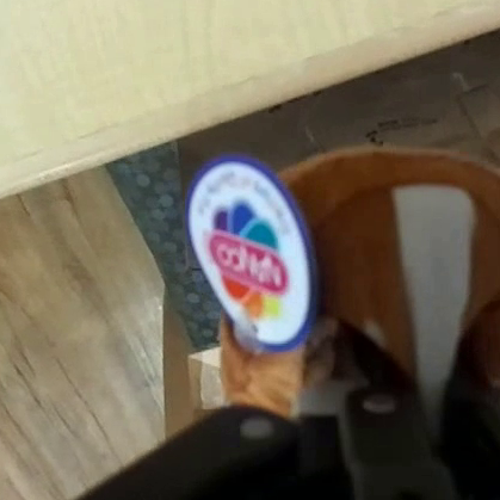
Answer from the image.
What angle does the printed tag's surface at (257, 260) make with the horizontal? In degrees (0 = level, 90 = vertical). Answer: 52 deg
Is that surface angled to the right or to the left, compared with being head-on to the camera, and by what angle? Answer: To the left by 48 deg
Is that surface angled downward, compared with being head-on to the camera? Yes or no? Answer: Yes
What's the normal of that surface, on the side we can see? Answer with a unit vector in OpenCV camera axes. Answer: [-0.73, 0.20, -0.65]
